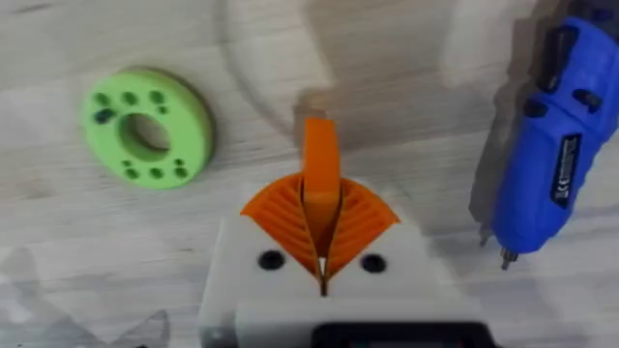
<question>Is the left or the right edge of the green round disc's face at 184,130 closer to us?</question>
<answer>right</answer>
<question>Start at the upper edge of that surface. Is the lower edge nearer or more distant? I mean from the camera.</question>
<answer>more distant</answer>
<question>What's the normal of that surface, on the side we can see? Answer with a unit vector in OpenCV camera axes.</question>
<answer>[-0.08, 0.52, -0.85]</answer>
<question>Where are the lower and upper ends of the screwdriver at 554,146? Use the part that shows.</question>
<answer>512,272 and 603,0</answer>
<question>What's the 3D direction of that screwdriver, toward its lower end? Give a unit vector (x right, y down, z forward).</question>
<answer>[-0.01, 0.89, 0.45]</answer>
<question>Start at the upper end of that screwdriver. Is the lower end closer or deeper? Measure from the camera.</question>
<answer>deeper</answer>
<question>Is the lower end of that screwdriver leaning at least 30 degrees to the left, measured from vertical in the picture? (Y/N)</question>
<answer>N</answer>
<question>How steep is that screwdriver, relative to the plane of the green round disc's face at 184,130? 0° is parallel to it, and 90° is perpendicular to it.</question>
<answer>4 degrees</answer>
